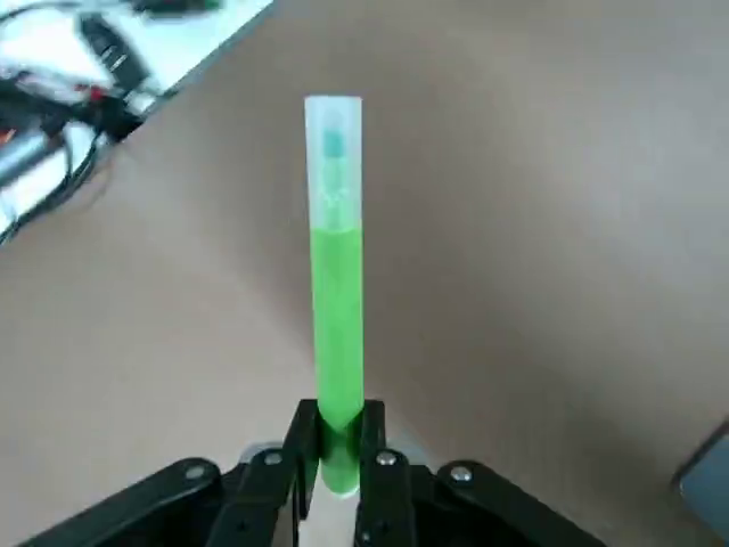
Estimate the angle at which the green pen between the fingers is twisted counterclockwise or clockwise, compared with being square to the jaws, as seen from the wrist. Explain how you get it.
Ends: lower (344, 494); upper (332, 96)
Axis, upper to lower (right, down, forward): x=0.01, y=0.97, z=0.26
Fingers: x=0.02, y=-0.11, z=0.99
Result: 0°
